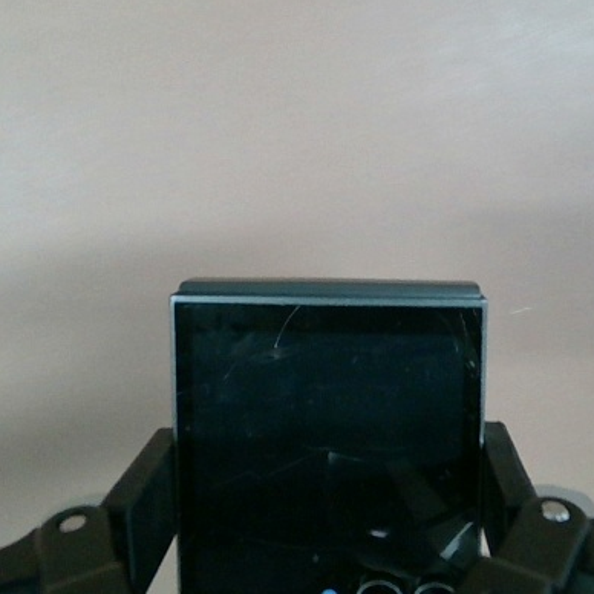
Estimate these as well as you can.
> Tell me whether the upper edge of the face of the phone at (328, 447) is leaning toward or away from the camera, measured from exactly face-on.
toward the camera
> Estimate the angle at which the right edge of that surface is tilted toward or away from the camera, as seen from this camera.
toward the camera by 5 degrees
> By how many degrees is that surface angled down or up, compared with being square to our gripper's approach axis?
down by 1 degree
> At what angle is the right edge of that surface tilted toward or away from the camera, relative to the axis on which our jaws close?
toward the camera by 1 degree
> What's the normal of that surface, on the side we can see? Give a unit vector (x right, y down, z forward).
[-0.13, 0.24, -0.96]
